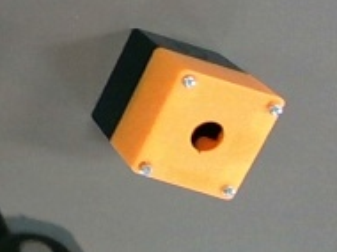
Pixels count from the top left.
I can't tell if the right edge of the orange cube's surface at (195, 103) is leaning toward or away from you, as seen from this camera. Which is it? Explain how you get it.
Normal (right, down, forward): (0.43, 0.48, -0.76)
Result: Away from me
